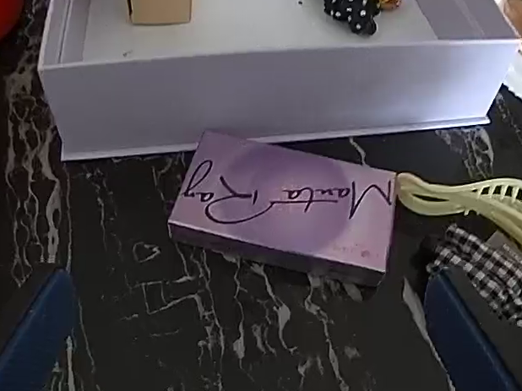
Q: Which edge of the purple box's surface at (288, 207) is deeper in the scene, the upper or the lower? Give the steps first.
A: Normal (right, down, forward): x=0.05, y=-0.52, z=-0.85
Result: Upper
